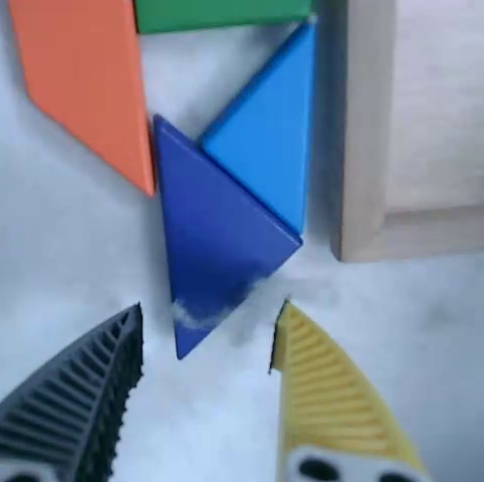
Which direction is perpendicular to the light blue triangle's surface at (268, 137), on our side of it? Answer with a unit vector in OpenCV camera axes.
x=0.13, y=0.40, z=-0.91
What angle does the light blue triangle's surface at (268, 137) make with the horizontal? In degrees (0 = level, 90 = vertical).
1°
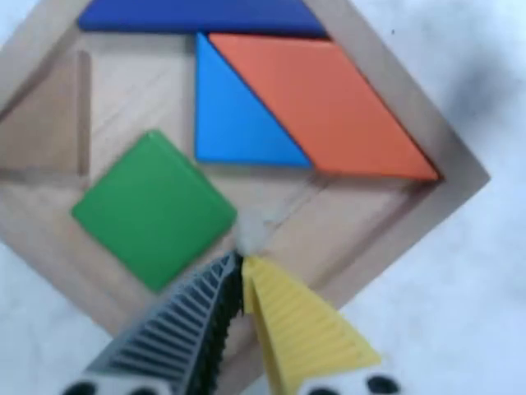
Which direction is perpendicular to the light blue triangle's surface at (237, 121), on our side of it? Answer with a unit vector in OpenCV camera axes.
x=0.01, y=0.19, z=-0.98
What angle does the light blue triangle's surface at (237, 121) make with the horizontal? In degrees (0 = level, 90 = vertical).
1°
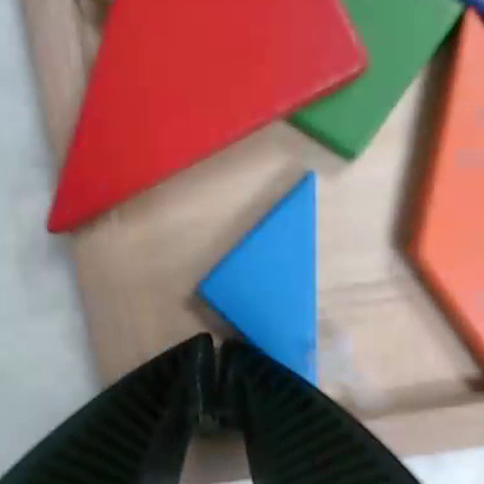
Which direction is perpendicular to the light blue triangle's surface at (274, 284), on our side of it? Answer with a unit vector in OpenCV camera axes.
x=-0.05, y=0.04, z=-1.00
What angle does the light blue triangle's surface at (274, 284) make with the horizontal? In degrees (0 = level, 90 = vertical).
3°
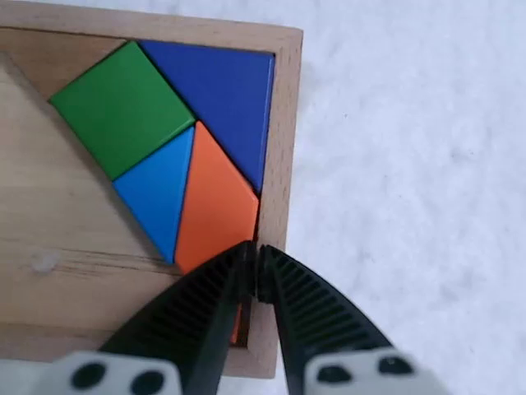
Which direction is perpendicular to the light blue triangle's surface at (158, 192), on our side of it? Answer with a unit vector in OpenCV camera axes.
x=0.04, y=-0.09, z=-0.99
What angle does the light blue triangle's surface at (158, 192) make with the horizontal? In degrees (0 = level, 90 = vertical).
2°
